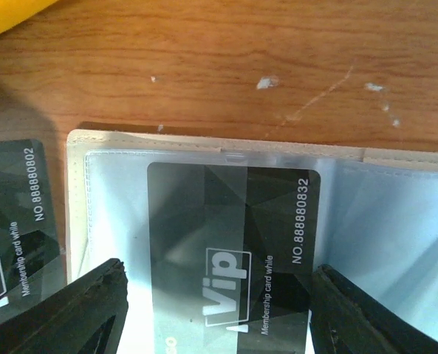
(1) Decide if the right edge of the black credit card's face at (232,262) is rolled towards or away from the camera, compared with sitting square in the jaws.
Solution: Towards the camera.
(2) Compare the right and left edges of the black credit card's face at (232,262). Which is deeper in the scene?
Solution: The left edge.
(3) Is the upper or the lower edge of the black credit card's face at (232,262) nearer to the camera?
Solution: The upper edge.
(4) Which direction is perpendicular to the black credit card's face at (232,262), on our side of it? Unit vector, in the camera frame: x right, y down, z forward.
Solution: x=-0.22, y=0.16, z=-0.96
